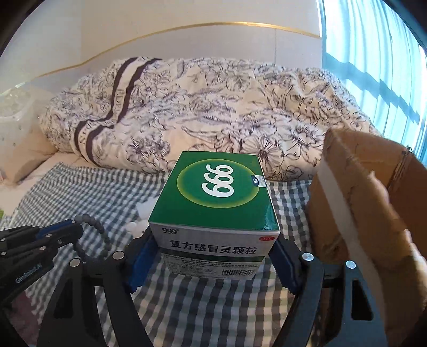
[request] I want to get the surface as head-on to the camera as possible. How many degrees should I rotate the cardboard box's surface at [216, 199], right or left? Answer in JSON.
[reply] {"turn": "left", "degrees": 3}
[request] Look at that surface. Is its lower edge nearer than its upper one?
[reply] Yes.
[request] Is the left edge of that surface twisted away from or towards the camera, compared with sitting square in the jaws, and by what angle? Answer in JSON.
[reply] {"direction": "towards", "degrees": 1}
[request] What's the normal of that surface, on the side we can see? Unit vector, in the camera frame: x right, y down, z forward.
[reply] x=0.03, y=-0.81, z=-0.58
